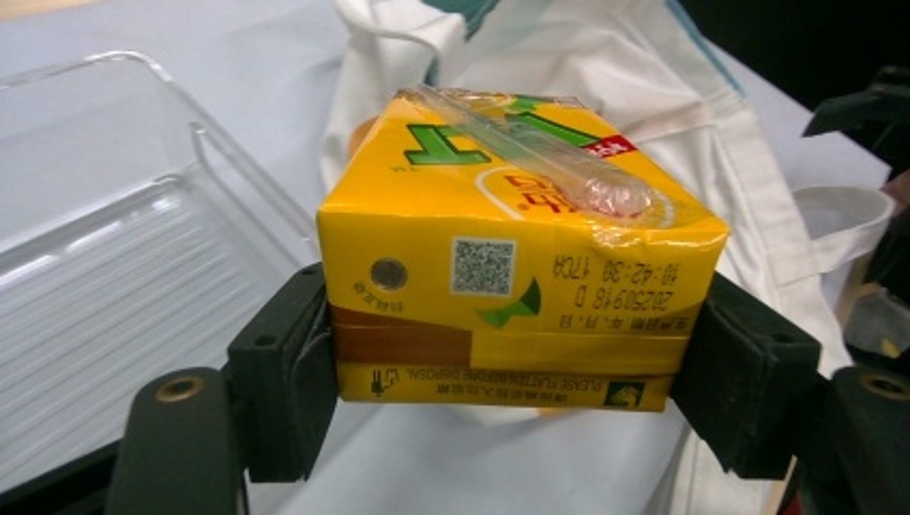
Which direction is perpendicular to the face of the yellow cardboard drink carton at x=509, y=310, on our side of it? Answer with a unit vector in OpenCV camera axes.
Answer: (-0.05, 0.45, -0.89)
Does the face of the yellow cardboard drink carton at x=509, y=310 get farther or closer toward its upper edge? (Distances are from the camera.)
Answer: Closer.
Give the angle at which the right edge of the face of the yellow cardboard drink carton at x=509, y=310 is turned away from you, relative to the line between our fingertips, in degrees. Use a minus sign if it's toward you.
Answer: -3
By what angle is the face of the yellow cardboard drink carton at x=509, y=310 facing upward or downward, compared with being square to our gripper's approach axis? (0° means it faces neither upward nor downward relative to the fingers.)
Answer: 10 degrees down.
